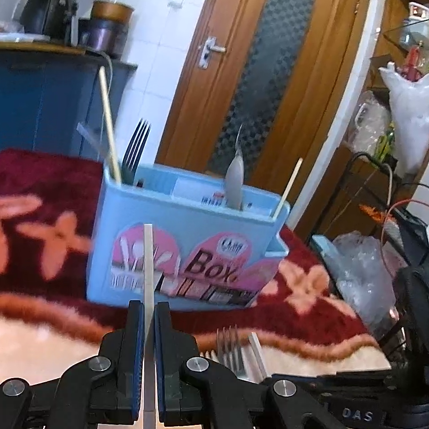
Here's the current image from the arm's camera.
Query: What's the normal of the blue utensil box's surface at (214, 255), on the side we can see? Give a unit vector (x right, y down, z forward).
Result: [0.36, 0.52, -0.78]
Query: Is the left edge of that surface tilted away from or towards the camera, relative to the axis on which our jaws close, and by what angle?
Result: 10° towards the camera.
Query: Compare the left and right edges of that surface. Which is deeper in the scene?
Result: The right edge.
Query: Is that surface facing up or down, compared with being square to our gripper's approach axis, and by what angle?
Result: 21° down.
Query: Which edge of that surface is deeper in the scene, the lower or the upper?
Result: The lower edge.
